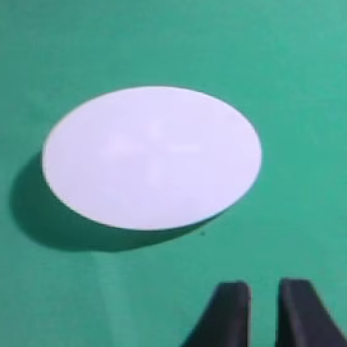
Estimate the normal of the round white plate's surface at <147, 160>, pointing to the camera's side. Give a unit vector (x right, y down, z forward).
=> [-0.07, -0.73, -0.68]
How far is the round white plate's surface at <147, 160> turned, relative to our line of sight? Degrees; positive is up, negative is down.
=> 49
